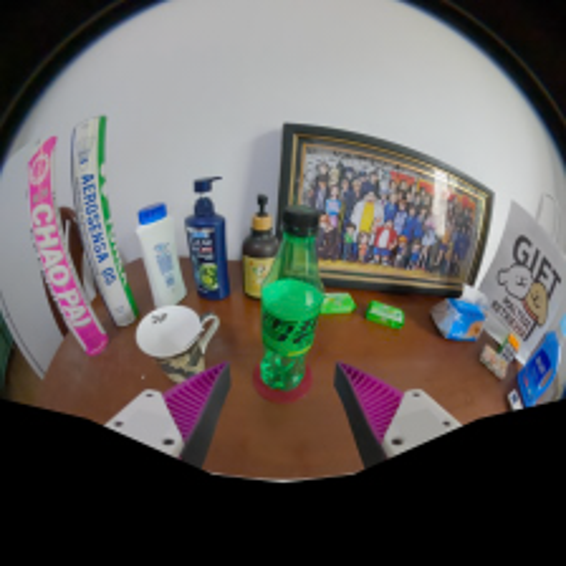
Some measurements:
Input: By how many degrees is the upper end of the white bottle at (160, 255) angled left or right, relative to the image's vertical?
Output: 11° left
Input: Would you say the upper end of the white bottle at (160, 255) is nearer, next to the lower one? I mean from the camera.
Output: yes
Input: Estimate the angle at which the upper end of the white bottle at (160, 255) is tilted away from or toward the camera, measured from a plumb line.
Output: 1° away
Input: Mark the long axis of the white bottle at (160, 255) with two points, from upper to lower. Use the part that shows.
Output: (153, 205) and (171, 304)
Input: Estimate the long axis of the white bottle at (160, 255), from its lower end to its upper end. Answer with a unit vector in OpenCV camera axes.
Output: [0.08, -0.83, -0.55]
